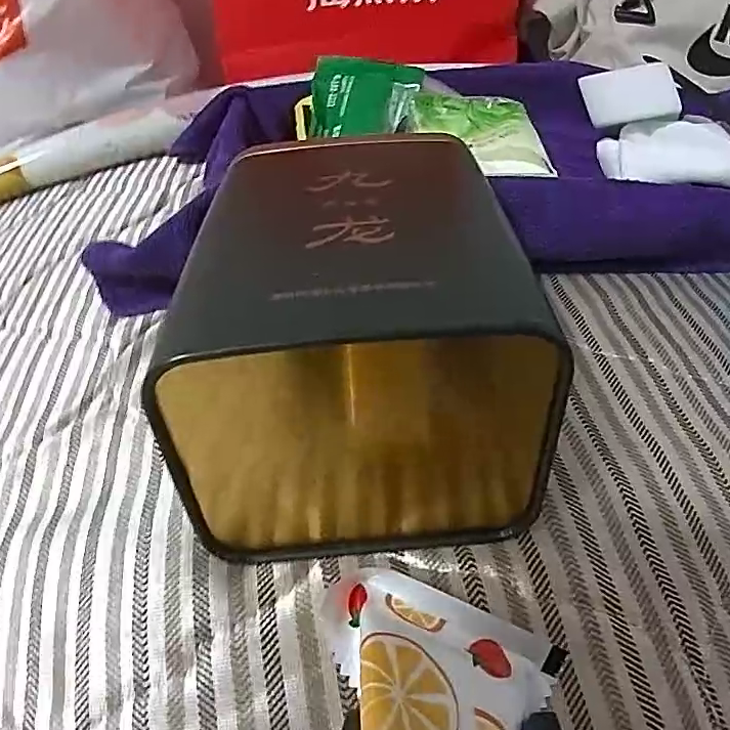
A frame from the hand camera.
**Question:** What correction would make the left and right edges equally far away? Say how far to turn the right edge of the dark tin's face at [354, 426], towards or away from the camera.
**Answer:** Turn it 3 degrees towards the camera

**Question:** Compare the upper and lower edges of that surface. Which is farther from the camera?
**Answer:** The lower edge

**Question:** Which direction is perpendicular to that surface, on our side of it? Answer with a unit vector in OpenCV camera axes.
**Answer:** [0.04, 0.61, -0.79]

